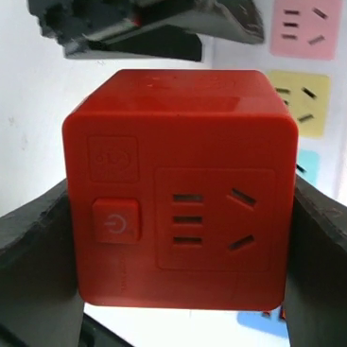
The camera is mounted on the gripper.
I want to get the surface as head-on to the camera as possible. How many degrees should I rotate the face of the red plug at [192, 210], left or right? turn it 2° right
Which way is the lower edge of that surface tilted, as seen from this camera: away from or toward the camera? away
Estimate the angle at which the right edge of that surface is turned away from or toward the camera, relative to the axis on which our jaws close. 1° toward
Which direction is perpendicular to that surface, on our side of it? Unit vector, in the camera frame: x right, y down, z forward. (-0.07, 0.38, -0.92)
